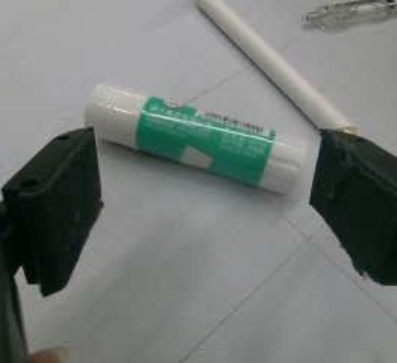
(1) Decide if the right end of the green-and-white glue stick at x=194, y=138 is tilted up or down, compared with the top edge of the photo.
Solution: Down.
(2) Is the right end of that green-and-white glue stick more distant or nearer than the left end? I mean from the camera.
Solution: Nearer.
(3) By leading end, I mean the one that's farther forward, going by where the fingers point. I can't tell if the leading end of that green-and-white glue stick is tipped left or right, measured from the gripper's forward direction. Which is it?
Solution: Left.
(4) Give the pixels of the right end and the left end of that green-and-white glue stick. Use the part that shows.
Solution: x=299, y=172 and x=87, y=103
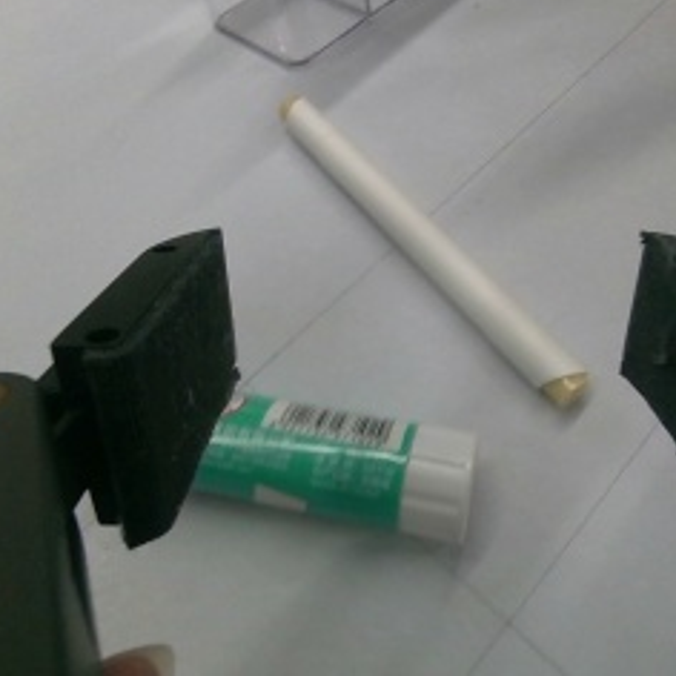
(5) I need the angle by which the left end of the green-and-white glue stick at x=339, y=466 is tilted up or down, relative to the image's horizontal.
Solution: 14 degrees up.
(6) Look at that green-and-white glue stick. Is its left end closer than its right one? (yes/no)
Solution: No.
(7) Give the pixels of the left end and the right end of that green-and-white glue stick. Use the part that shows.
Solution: x=206, y=434 and x=471, y=499
